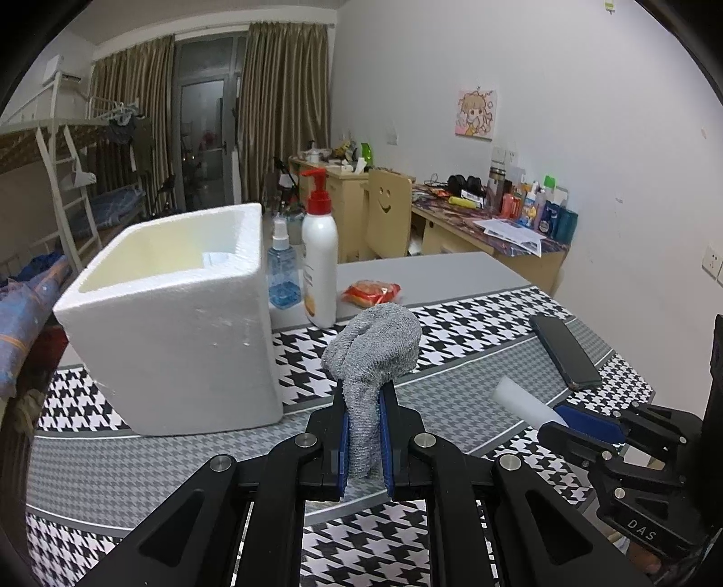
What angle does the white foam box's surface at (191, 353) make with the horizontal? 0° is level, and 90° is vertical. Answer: 90 degrees
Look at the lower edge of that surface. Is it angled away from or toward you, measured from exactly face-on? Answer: Away
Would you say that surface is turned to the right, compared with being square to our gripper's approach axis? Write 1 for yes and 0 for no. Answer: 1
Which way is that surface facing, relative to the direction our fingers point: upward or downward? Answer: Down
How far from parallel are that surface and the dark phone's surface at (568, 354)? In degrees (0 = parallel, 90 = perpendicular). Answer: 89 degrees
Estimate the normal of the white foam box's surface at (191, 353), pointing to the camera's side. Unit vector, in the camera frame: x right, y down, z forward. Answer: (0.32, 0.52, -0.79)
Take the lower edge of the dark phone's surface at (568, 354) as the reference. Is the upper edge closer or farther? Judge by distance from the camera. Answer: Farther
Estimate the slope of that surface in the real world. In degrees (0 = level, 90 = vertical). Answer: 1 degree
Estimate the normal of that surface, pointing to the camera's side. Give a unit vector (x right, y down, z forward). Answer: (0.07, -0.85, -0.52)
